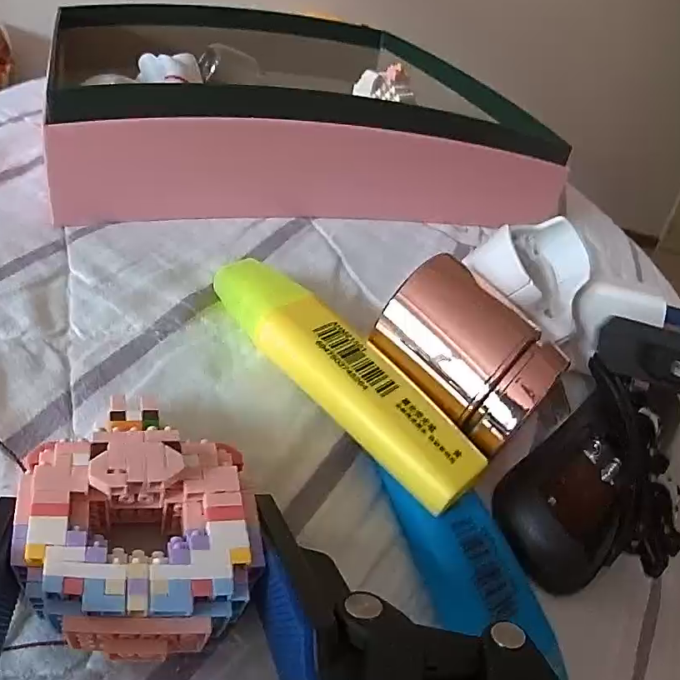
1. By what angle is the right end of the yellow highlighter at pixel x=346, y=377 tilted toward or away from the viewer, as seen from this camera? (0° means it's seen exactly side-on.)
26 degrees toward the viewer.
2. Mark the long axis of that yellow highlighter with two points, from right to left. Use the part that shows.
x=463, y=493 and x=220, y=267
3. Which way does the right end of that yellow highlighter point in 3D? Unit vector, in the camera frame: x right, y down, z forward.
(0.69, 0.57, -0.44)
